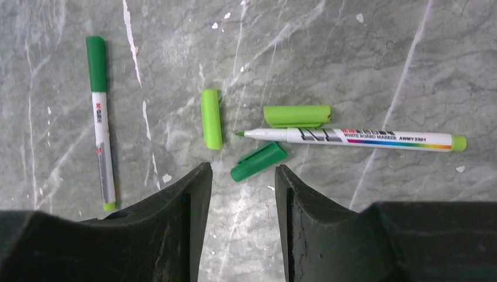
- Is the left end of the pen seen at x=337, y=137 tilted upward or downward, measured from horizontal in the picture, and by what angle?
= 3 deg upward
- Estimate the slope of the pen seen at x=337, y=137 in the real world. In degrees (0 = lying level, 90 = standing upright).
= 1 deg
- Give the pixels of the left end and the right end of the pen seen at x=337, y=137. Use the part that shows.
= x=236, y=132 and x=466, y=144
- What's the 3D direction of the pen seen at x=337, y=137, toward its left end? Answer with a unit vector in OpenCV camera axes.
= (-0.95, -0.06, 0.29)
